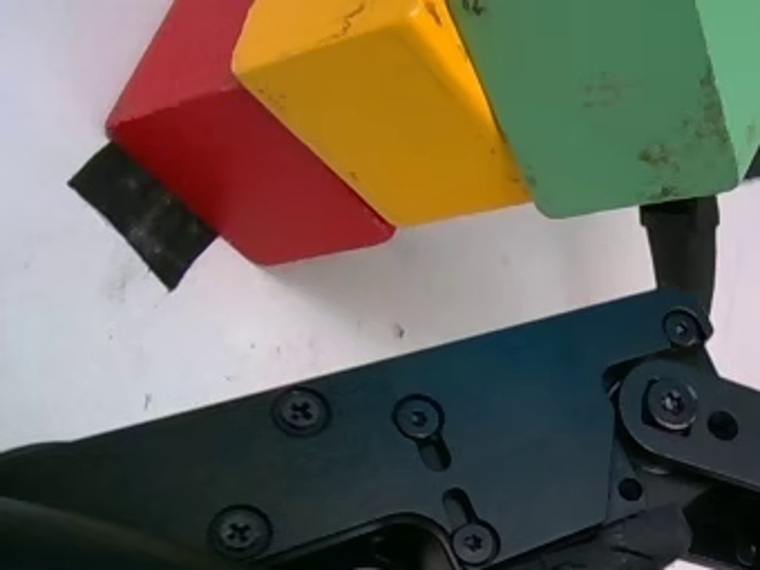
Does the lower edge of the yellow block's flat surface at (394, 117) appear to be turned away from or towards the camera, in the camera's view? away
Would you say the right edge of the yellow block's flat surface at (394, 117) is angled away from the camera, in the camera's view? nope
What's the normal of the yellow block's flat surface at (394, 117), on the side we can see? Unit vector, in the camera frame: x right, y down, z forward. (-0.27, 0.83, -0.49)
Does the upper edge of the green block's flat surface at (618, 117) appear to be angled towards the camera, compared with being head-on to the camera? yep
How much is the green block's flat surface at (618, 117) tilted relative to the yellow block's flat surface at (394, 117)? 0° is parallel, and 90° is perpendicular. 14°
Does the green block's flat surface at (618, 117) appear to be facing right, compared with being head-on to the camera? nope
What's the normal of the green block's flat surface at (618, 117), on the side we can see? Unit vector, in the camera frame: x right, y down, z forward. (-0.29, 0.67, -0.68)
